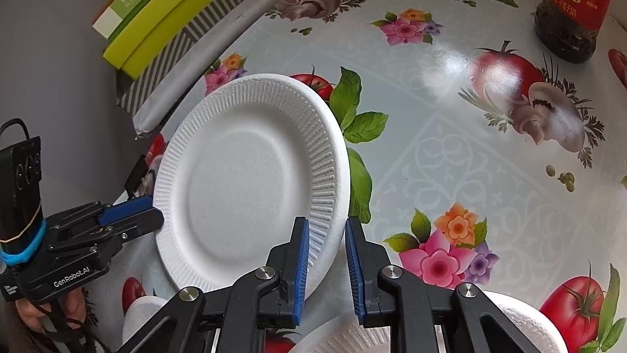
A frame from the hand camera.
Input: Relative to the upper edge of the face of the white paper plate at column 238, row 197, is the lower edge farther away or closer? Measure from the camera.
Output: Closer
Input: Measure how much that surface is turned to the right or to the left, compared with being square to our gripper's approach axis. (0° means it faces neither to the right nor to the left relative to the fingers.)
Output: 24° left
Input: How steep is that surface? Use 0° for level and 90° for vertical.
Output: 4°
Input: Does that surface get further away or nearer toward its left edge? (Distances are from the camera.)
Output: Further away
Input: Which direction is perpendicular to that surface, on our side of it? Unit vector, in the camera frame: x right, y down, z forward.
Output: [-0.38, -0.25, -0.89]
